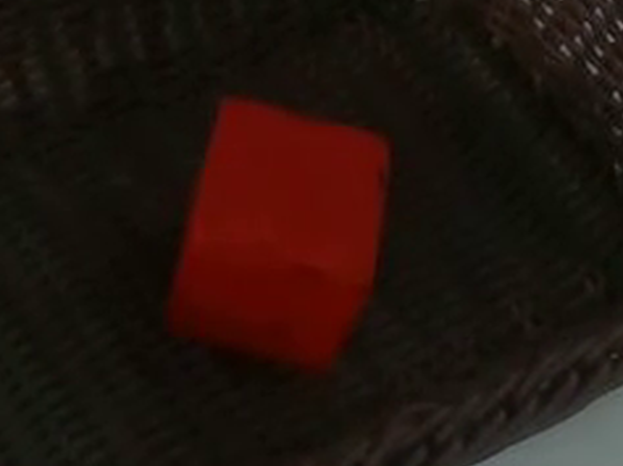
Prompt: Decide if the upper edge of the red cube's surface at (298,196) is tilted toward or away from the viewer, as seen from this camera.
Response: Away

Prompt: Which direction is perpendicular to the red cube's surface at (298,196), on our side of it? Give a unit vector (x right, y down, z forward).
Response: [0.21, -0.54, -0.81]

